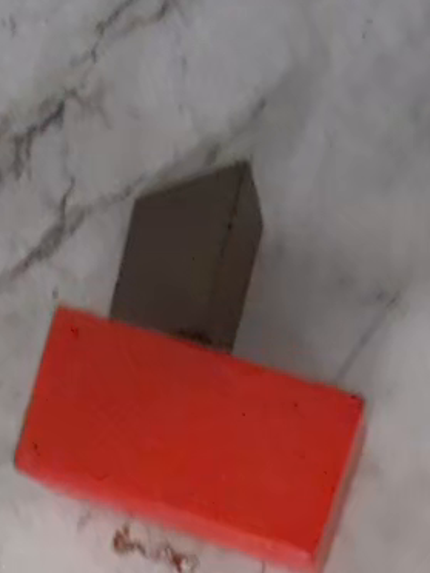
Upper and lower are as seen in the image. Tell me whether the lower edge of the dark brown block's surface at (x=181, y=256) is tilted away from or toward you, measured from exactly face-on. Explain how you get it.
Normal (right, down, forward): x=-0.78, y=-0.36, z=-0.51
Result: toward me
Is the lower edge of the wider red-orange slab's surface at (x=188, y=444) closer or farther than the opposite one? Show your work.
Normal (right, down, forward): x=-0.16, y=-0.31, z=-0.94
Result: closer
